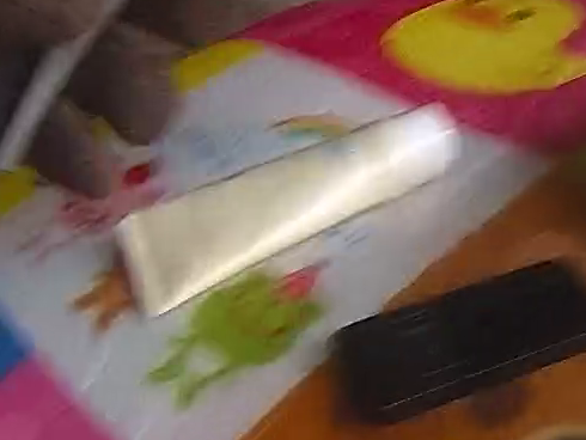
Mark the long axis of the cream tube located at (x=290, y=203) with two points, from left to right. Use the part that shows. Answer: (x=131, y=287) and (x=456, y=127)
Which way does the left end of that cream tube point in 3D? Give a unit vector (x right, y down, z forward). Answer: x=-0.91, y=0.40, z=-0.13
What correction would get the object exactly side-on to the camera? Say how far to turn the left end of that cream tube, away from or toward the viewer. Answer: turn it 8° away from the viewer
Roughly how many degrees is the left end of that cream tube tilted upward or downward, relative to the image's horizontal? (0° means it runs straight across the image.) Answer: 26° down
